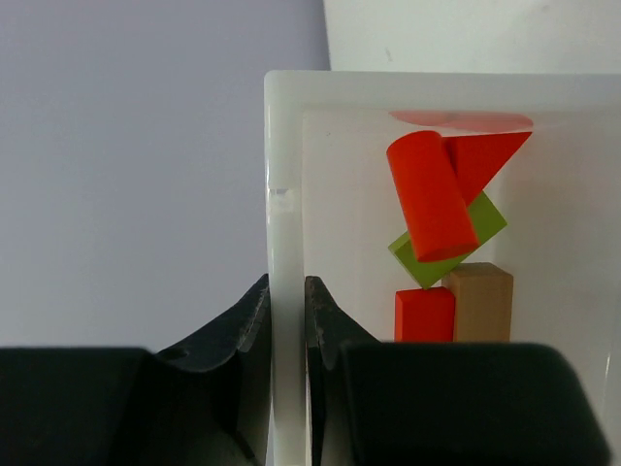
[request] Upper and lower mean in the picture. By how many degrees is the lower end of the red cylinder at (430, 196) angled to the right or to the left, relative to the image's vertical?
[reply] 17 deg right
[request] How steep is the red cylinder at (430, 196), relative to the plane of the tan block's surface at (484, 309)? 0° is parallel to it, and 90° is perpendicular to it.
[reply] 20 deg
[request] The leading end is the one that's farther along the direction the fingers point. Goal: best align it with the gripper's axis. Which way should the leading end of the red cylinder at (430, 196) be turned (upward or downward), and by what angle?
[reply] turn it 25 deg down
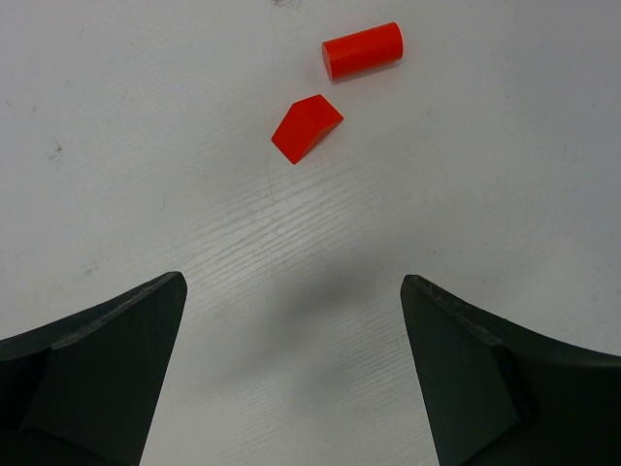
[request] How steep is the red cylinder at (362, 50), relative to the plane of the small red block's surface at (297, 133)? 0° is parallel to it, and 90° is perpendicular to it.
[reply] 41 deg
